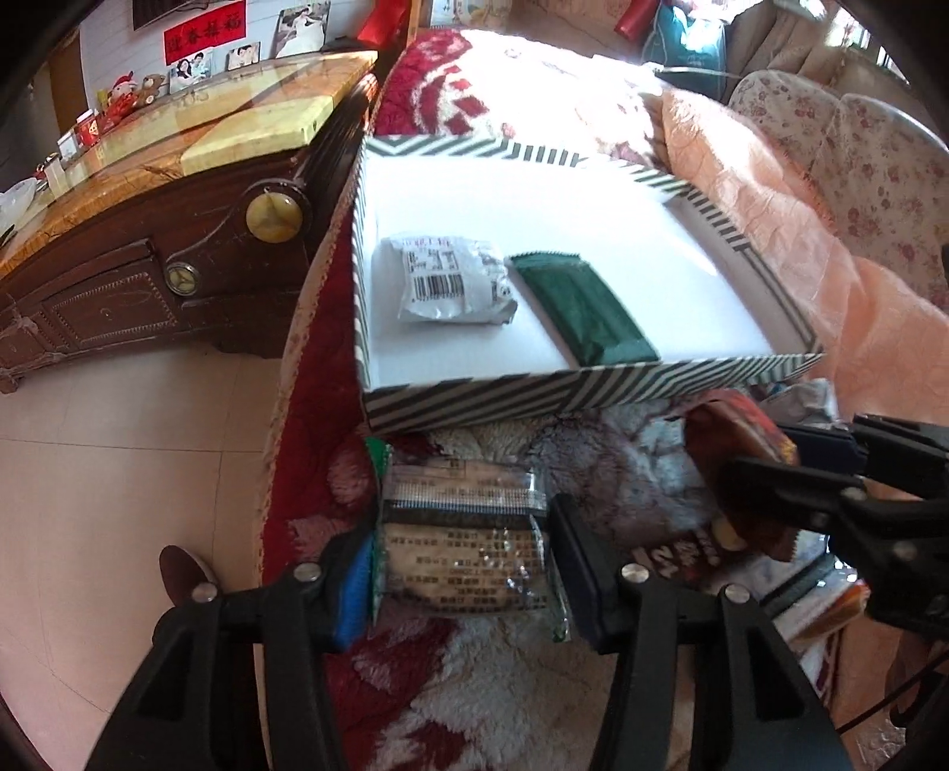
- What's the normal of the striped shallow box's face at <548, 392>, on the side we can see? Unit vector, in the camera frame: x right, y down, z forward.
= x=0.20, y=0.86, z=-0.47
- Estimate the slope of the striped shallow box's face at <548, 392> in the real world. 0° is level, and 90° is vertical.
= 90°
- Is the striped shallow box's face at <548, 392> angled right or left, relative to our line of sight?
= right
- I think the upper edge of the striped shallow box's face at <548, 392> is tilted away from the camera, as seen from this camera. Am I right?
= no
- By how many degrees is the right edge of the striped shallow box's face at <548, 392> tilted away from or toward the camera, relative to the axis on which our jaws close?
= 11° away from the camera
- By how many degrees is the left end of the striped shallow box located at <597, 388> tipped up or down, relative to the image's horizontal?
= 7° down
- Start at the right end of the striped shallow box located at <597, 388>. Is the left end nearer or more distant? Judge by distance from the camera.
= nearer
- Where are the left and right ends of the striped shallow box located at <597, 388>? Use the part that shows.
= <364, 418> and <823, 360>
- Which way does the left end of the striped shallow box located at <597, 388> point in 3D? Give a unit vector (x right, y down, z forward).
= x=-0.97, y=0.12, z=-0.20
